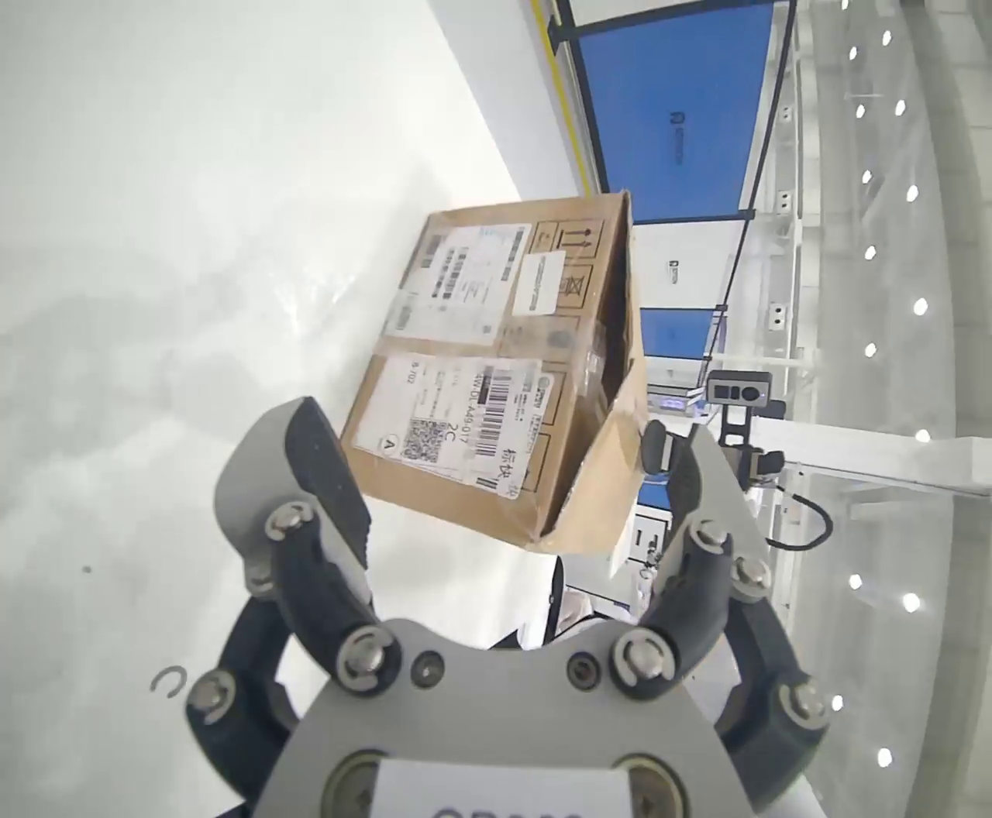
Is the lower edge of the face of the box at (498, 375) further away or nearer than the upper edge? Nearer
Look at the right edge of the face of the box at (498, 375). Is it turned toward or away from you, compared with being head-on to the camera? Toward
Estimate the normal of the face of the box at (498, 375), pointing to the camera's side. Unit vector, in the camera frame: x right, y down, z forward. [-0.38, -0.31, -0.87]
